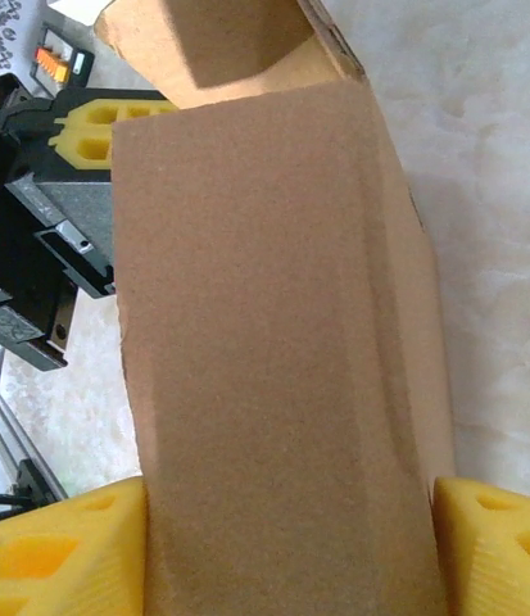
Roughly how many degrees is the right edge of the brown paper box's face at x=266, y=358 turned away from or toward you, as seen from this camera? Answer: toward me by 14 degrees
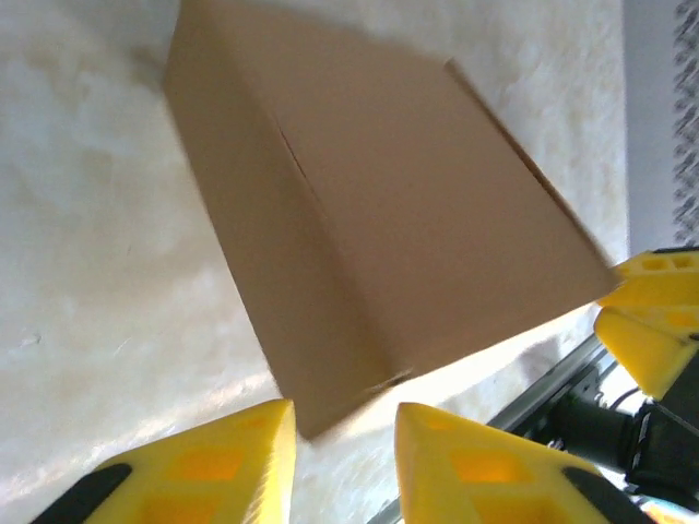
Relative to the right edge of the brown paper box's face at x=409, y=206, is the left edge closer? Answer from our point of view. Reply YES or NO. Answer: YES
